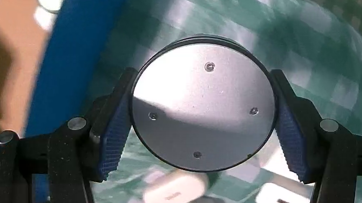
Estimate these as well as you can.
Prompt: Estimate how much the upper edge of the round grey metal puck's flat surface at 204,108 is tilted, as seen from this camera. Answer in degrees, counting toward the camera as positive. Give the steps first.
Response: Normal (right, down, forward): [-0.11, 0.34, -0.93]
Result: 21

